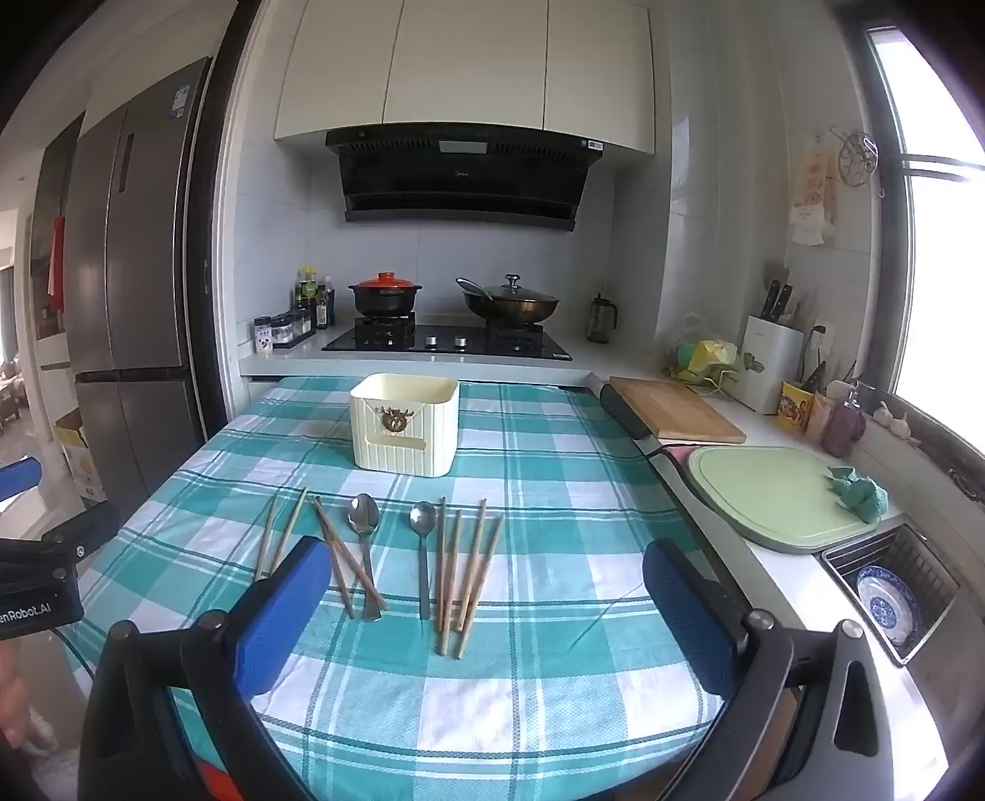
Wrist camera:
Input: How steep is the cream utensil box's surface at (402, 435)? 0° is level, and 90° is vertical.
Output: 89°
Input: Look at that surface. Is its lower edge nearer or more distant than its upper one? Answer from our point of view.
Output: more distant
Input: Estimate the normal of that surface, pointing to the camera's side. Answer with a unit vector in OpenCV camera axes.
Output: (-0.06, 0.36, -0.93)
